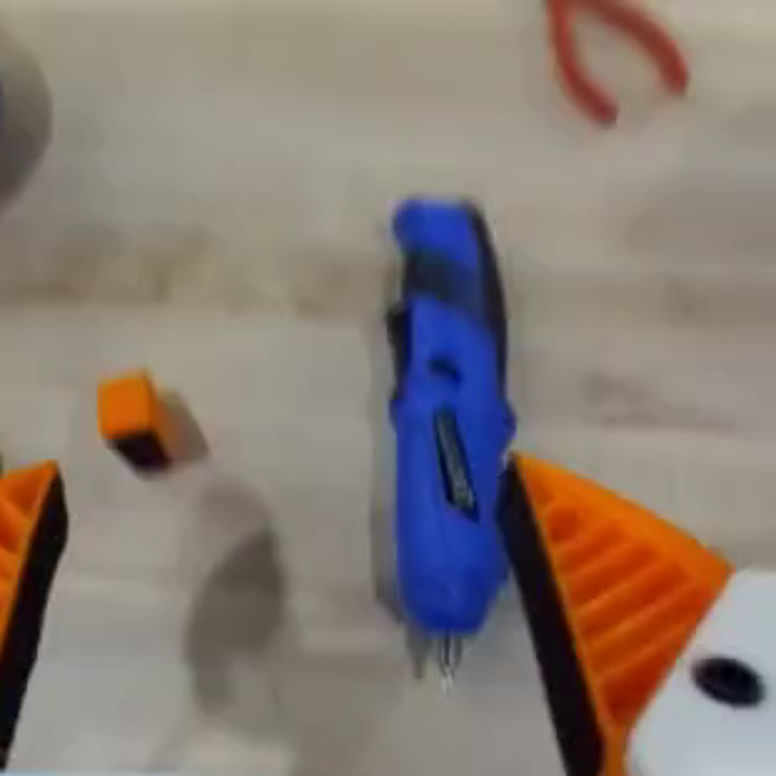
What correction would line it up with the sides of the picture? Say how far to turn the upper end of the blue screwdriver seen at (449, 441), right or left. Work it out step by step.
Ends: upper (459, 198); lower (440, 684)
Result: turn it left by 2°
